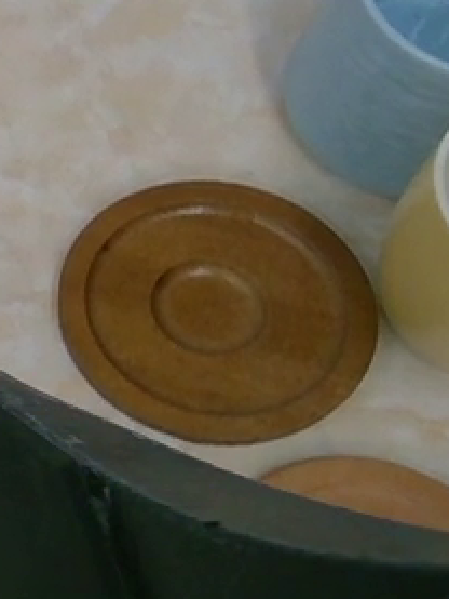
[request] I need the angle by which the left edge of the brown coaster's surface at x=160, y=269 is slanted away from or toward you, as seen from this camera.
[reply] toward by 7°
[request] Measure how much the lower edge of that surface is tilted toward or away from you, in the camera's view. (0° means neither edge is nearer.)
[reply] toward by 20°
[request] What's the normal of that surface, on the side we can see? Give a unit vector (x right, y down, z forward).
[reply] x=0.16, y=-0.31, z=-0.94
